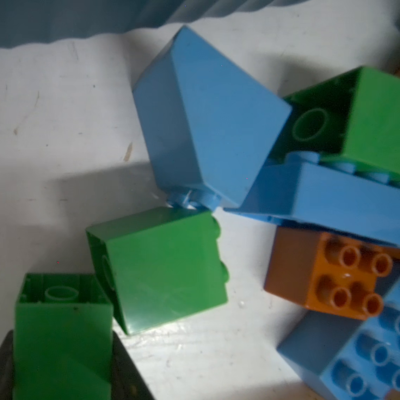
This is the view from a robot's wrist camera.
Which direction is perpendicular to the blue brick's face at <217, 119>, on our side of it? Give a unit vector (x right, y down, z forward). (0.55, 0.04, -0.83)
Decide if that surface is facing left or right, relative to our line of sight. Right.
